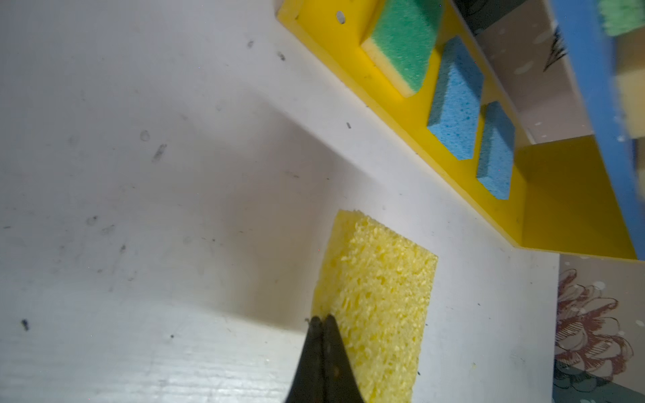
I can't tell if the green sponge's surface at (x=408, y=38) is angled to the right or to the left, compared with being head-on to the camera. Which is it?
Right

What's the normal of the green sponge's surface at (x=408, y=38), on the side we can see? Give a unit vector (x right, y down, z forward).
[0.55, -0.03, -0.84]

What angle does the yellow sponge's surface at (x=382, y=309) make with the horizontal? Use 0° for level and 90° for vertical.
2 deg

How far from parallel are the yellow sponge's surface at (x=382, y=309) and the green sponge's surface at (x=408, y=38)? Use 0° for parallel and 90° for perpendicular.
2 deg

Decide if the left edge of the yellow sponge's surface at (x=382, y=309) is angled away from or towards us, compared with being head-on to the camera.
Towards

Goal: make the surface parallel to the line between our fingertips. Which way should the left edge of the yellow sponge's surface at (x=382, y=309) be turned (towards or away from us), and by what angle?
Turn it away from us by 31 deg

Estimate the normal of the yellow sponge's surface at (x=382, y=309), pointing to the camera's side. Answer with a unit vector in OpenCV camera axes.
[0.53, -0.05, -0.85]

